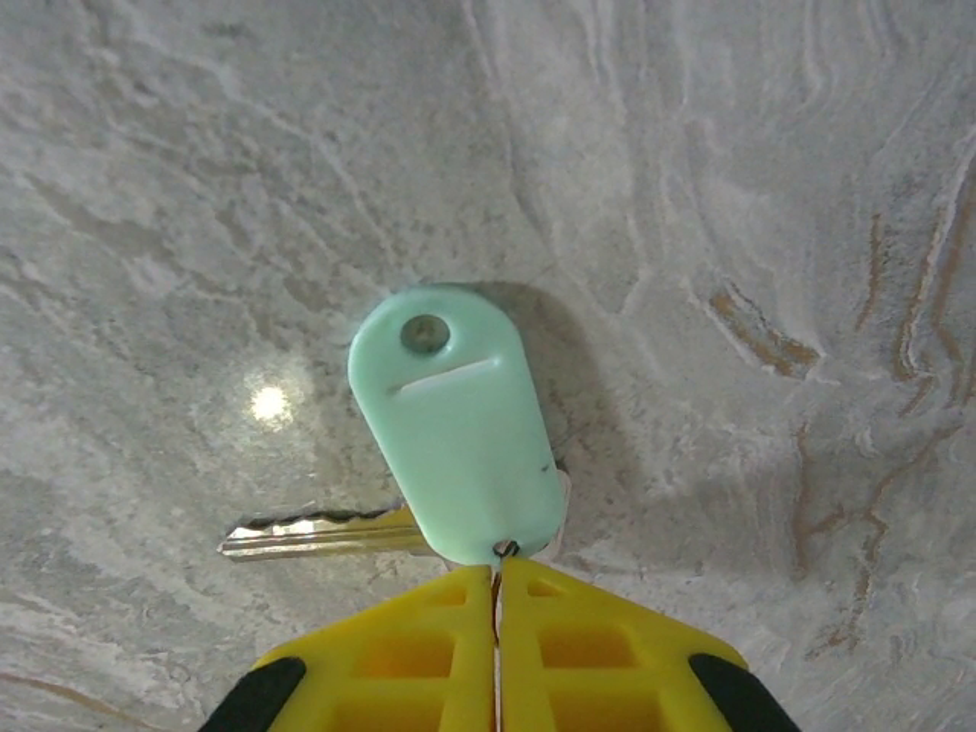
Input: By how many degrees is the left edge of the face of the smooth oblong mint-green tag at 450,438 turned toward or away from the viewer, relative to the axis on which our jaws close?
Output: toward the viewer by 7°
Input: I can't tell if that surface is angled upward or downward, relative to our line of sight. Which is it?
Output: downward
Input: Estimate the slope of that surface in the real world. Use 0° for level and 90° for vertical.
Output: 6°
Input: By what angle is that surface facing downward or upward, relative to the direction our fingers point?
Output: downward by 4°
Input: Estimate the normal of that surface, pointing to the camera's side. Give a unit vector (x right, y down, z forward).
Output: x=0.13, y=0.48, z=-0.87
